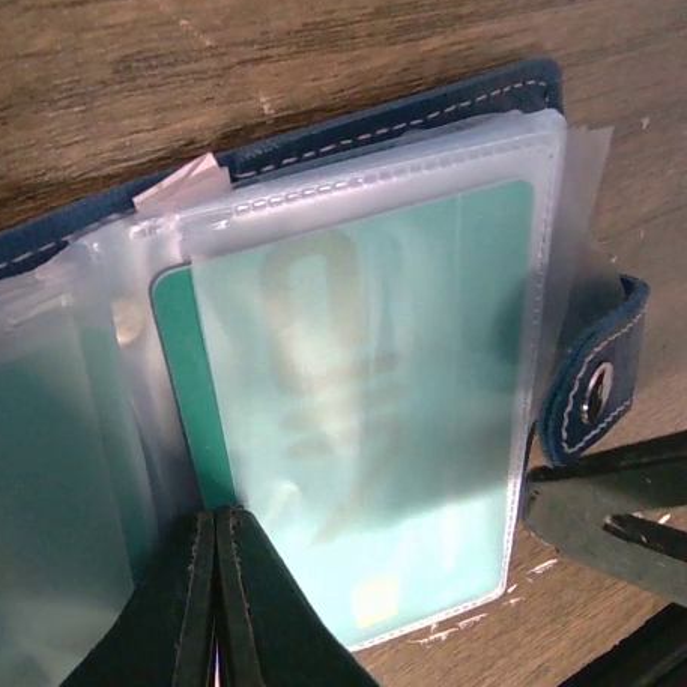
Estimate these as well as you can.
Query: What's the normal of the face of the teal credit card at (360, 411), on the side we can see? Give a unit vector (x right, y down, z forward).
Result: (0.44, 0.45, -0.78)
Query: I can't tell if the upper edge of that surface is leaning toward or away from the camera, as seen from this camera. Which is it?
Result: Toward the camera
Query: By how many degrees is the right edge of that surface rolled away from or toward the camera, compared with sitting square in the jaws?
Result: 15° away from the camera
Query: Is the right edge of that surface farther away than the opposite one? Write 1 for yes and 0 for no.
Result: 1
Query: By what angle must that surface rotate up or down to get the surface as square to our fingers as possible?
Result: Turn it 2° up
